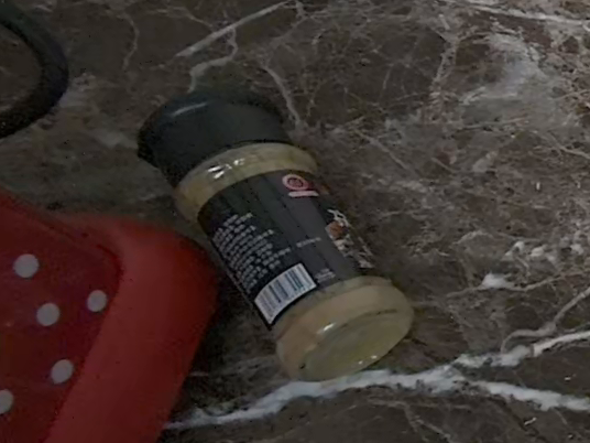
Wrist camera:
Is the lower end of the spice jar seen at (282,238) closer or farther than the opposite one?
closer
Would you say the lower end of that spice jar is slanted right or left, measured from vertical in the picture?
right
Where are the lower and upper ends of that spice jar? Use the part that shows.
(361,369) and (194,92)
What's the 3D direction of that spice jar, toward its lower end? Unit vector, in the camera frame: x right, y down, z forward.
(0.37, 0.76, -0.53)
